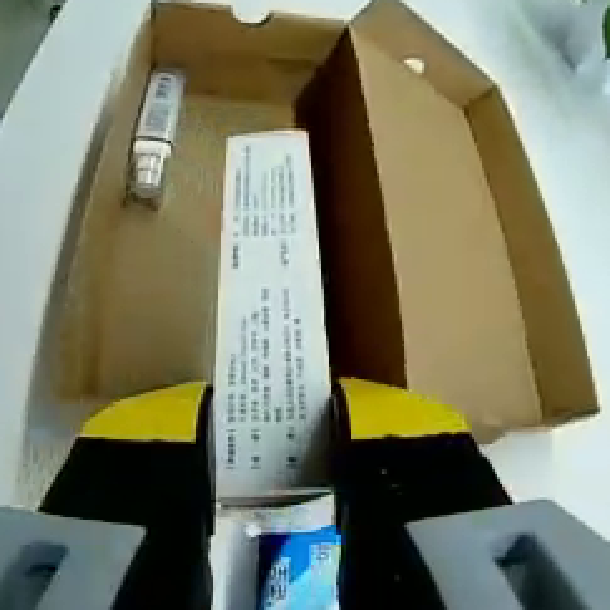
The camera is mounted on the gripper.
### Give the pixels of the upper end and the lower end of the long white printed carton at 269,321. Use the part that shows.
267,131 and 272,509

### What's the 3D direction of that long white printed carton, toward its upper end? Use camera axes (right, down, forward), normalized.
[-0.05, -0.87, 0.49]

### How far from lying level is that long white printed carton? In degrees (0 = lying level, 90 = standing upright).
4°

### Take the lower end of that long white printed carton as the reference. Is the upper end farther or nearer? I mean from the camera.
Farther

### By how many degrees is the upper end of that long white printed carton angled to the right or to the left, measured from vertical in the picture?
Left by 1°

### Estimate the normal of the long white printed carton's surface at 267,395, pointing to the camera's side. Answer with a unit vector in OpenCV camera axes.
[0.04, -0.52, -0.85]

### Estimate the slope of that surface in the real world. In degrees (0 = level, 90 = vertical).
11°

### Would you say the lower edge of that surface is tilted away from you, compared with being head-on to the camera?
No

